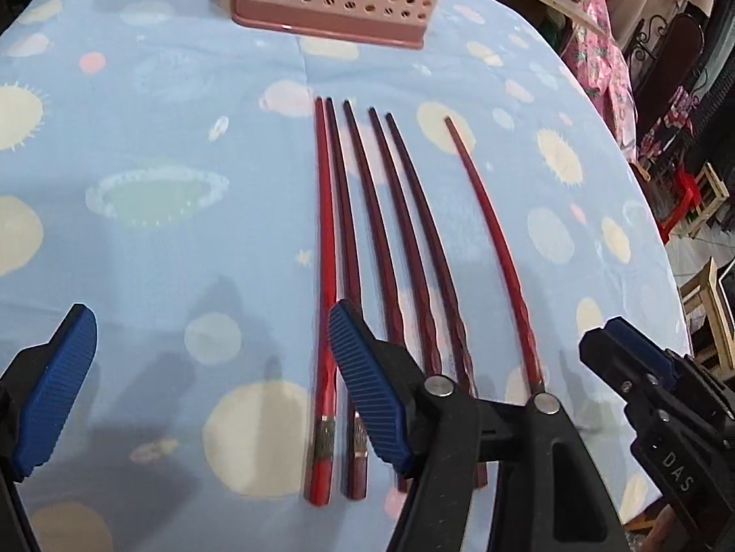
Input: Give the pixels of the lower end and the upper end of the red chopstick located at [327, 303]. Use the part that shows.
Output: [316, 506] and [317, 98]
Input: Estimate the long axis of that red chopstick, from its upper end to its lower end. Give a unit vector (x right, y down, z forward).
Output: [0.07, 0.90, -0.43]
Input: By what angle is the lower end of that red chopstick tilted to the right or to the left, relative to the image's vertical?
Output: 0 deg
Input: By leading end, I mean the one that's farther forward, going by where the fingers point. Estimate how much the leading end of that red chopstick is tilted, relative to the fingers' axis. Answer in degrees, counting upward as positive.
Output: 39
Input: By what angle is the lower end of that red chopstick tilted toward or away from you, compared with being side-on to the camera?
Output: 29 deg toward
